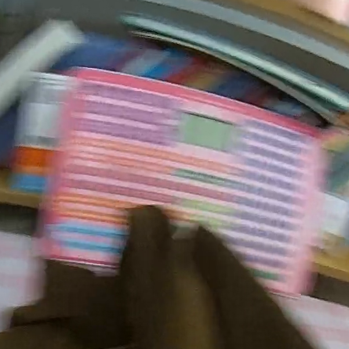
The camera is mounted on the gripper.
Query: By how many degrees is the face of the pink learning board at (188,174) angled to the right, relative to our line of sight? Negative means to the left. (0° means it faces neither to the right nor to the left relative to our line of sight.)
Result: 17
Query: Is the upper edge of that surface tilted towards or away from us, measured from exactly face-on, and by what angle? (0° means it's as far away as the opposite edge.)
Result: 7 degrees away from us
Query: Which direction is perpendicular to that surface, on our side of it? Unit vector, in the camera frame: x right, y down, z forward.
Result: x=0.26, y=-0.12, z=-0.96
